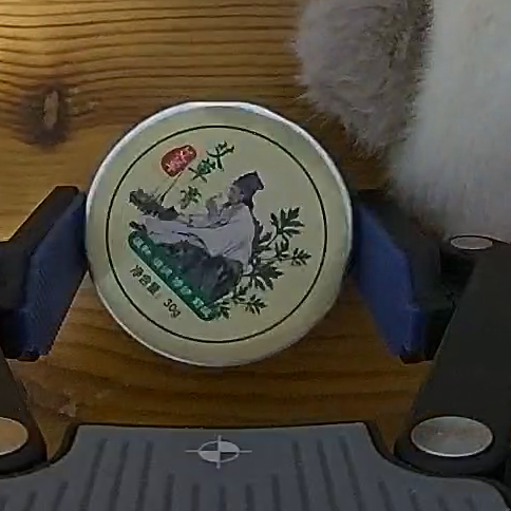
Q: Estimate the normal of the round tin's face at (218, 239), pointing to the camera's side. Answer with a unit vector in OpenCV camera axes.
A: [-0.01, 0.09, -1.00]
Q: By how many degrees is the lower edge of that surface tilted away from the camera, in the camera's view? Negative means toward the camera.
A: 4
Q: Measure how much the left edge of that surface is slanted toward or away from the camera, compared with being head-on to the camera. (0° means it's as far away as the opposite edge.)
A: Away by 3°.
